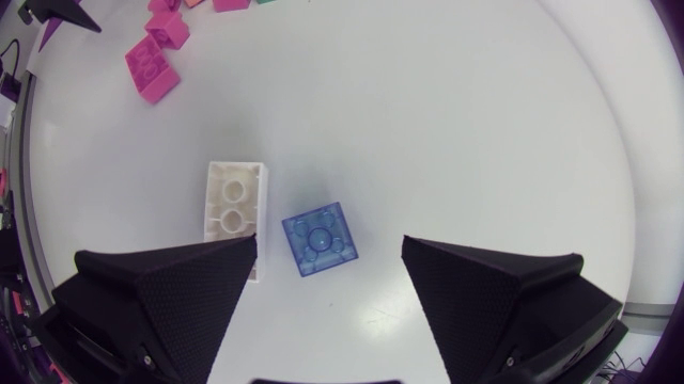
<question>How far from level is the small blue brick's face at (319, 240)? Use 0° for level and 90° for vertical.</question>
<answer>2 degrees</answer>
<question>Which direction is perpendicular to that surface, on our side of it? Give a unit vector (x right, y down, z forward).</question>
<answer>x=0.11, y=-0.16, z=-0.98</answer>
